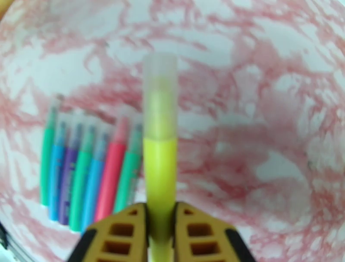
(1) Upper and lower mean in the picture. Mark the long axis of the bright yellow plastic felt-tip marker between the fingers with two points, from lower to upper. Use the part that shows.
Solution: (160, 261) and (161, 53)
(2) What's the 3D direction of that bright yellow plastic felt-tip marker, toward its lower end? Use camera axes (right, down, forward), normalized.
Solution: (-0.02, 0.99, 0.16)
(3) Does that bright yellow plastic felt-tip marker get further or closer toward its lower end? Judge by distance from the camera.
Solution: further
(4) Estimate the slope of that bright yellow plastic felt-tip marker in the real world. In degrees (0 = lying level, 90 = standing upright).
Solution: 14 degrees
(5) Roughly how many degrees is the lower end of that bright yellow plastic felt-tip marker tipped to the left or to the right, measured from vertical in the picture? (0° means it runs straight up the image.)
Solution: 0 degrees
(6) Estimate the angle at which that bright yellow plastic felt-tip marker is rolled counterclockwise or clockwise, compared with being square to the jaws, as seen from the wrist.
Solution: 1 degree CW
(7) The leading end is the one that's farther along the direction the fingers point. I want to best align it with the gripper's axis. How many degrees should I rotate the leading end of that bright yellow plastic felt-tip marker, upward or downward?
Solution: turn it 70 degrees down
